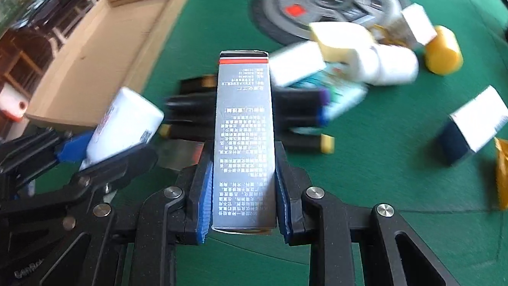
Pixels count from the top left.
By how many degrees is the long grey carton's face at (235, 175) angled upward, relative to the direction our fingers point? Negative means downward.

43

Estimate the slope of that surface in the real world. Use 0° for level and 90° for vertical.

13 degrees.

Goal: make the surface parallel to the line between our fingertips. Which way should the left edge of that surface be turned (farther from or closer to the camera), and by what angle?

Turn it closer to the camera by 3 degrees.

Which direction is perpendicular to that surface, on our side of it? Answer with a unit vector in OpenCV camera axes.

[0.00, -0.27, -0.96]

